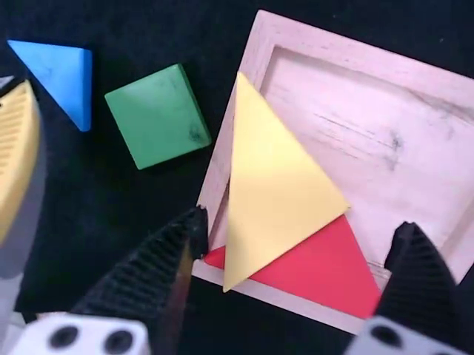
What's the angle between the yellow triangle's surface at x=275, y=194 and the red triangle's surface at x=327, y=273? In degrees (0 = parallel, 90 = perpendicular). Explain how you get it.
Normal (right, down, forward): (-0.12, 0.27, -0.96)
Other normal: (-0.12, 0.33, -0.94)
Result: 4 deg.
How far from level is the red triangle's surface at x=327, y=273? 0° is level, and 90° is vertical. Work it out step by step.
Normal (right, down, forward): (-0.12, 0.33, -0.94)
Up: (-0.13, 0.30, -0.94)
Result: 2 deg.
